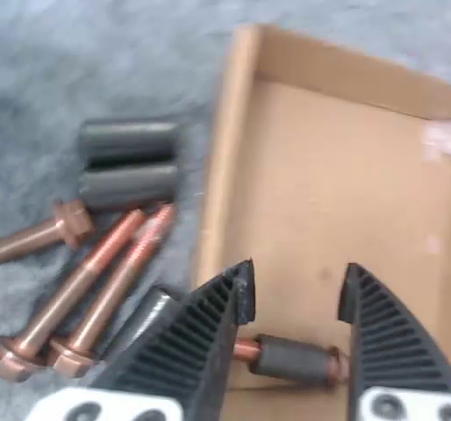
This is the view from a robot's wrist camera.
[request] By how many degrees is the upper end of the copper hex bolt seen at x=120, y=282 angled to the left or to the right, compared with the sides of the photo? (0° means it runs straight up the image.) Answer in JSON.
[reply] {"direction": "right", "degrees": 33}
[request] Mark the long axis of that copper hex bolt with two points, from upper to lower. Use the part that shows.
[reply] x=172, y=204 and x=60, y=373
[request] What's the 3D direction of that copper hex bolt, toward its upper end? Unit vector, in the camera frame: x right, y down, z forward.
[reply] (0.50, -0.83, 0.25)
